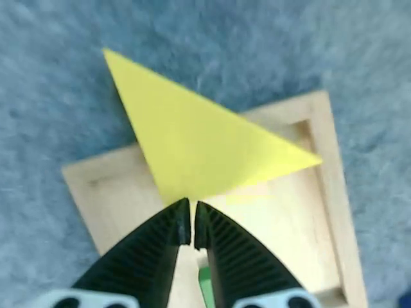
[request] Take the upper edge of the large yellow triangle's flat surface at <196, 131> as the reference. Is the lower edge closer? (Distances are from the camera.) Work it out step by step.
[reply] Normal (right, down, forward): x=-0.08, y=0.23, z=-0.97
Result: no
